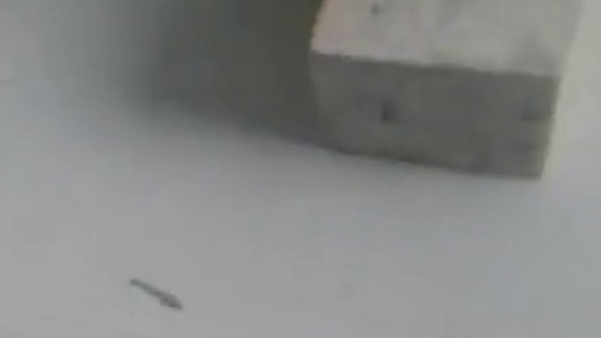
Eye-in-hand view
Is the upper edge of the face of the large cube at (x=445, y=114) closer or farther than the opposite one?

closer

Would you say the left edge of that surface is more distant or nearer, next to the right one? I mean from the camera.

more distant

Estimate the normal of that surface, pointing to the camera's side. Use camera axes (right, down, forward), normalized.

(-0.28, 0.89, -0.36)

